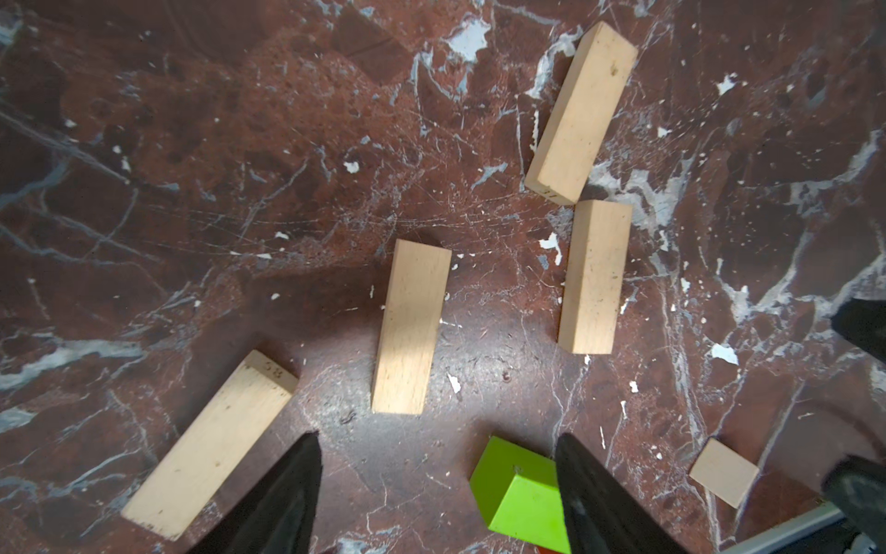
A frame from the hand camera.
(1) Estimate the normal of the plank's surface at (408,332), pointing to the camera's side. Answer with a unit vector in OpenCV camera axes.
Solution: x=0.24, y=0.15, z=-0.96
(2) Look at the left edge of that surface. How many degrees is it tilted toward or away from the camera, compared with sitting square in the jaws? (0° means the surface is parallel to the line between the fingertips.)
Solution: 13° toward
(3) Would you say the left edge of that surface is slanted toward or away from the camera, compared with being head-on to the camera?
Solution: toward
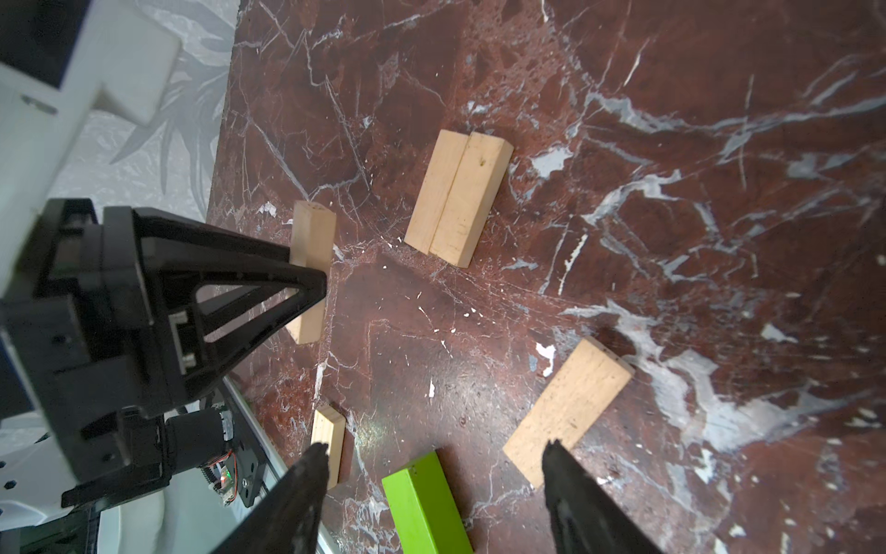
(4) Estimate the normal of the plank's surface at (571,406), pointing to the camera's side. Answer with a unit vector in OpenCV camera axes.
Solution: x=-0.60, y=-0.04, z=-0.80
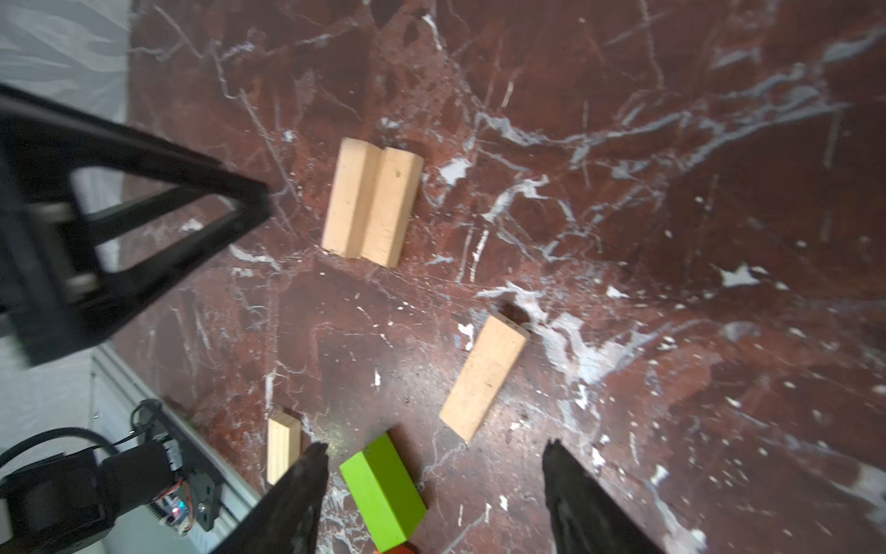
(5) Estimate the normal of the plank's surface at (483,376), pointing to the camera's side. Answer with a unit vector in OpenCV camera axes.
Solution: x=-0.45, y=0.04, z=-0.89
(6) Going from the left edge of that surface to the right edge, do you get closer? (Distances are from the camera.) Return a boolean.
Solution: true
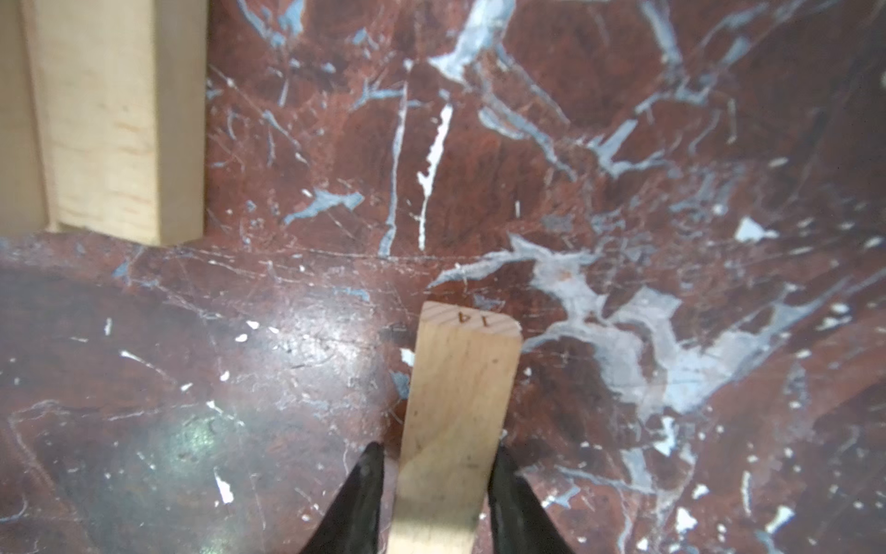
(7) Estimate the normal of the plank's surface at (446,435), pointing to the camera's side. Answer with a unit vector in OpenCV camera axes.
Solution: x=-0.05, y=0.23, z=-0.97
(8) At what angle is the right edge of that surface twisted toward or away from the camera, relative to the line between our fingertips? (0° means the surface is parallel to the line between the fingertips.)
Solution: 6° toward
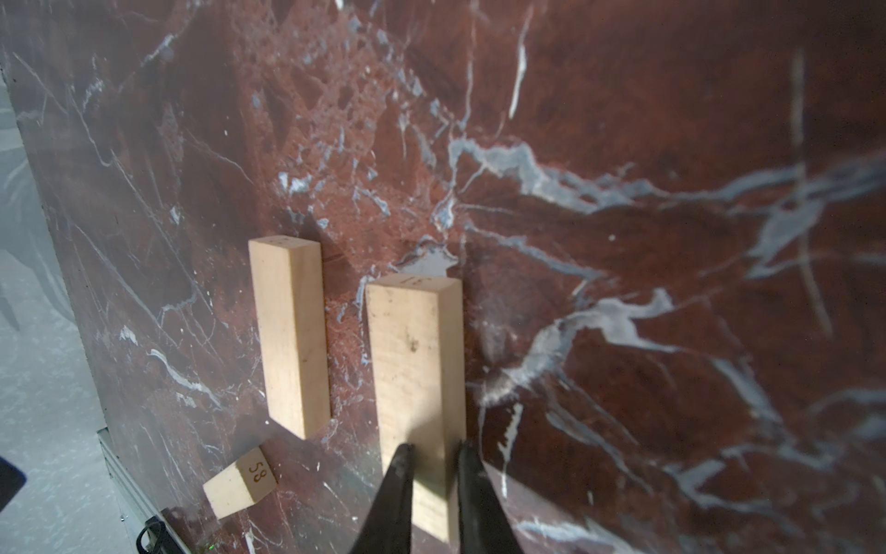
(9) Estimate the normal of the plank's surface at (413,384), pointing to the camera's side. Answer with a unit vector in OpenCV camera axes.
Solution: x=-0.48, y=0.21, z=-0.85
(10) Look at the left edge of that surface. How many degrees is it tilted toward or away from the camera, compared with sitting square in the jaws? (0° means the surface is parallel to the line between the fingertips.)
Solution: 31° away
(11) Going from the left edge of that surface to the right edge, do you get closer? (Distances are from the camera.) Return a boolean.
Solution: true
